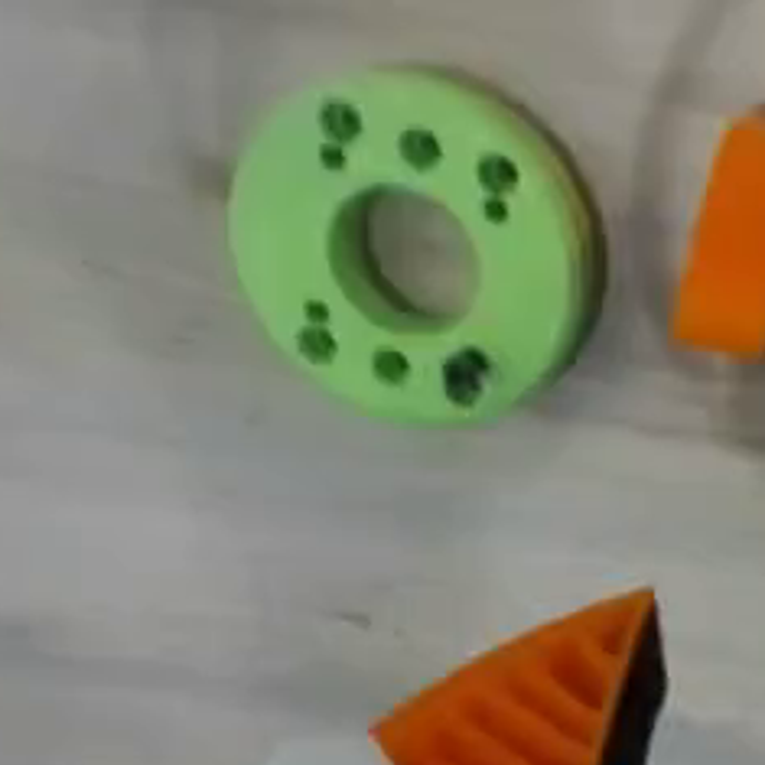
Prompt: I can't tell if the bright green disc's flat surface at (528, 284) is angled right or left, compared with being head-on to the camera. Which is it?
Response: left

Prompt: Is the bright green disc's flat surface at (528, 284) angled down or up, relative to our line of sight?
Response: down

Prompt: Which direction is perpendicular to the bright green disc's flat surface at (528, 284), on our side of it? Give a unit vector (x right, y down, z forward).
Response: (-0.38, 0.29, -0.88)

